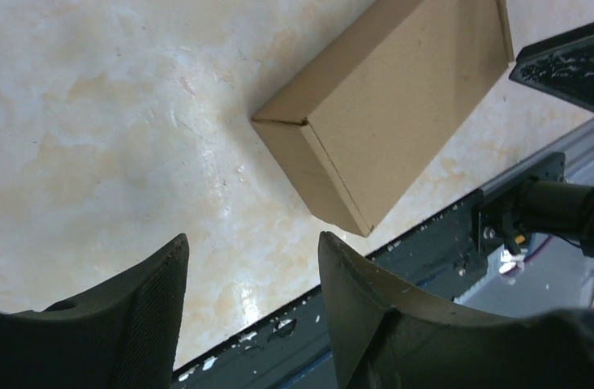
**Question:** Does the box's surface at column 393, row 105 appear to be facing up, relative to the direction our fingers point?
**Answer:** yes

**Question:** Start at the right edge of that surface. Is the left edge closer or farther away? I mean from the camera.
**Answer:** closer

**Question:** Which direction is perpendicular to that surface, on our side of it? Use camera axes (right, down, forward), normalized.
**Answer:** x=0.60, y=0.21, z=-0.77

